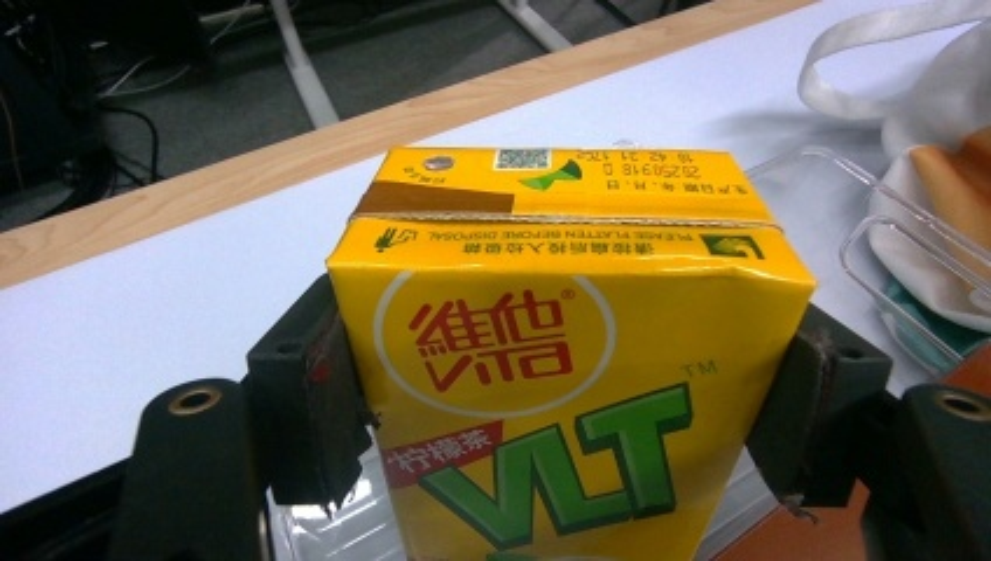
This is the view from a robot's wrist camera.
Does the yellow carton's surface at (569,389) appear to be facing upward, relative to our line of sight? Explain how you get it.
Normal (right, down, forward): x=-0.05, y=0.51, z=-0.86
Result: nope

